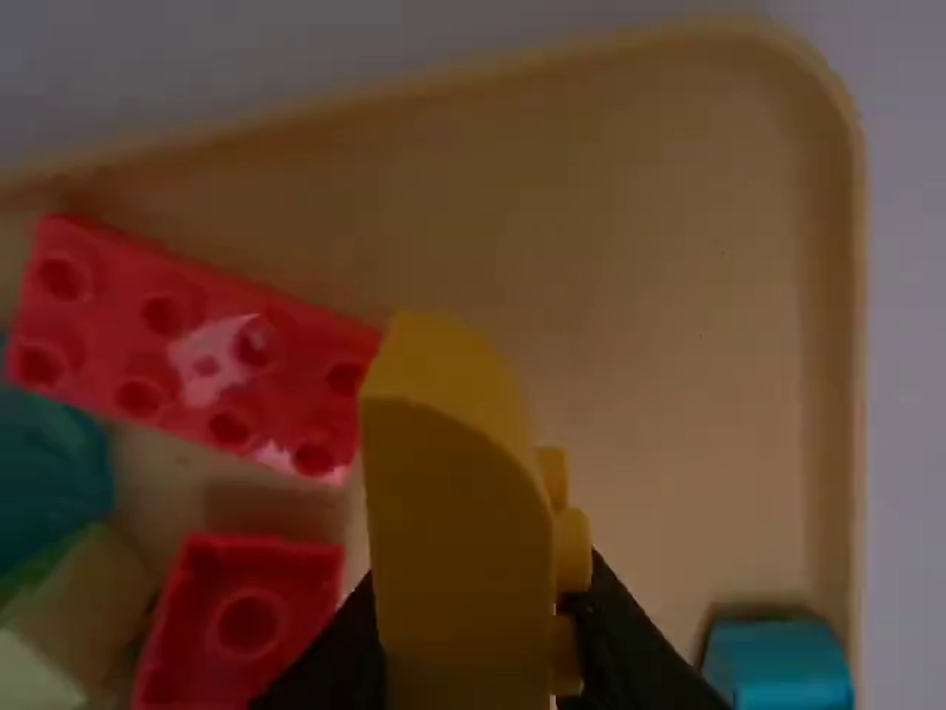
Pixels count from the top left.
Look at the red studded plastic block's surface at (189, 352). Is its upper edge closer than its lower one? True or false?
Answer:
true
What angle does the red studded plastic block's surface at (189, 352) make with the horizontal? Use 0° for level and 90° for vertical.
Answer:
5°
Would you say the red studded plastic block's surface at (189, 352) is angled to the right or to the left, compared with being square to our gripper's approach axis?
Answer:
to the right
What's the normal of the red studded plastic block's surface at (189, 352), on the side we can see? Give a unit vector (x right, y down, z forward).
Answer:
(0.16, 0.24, -0.96)
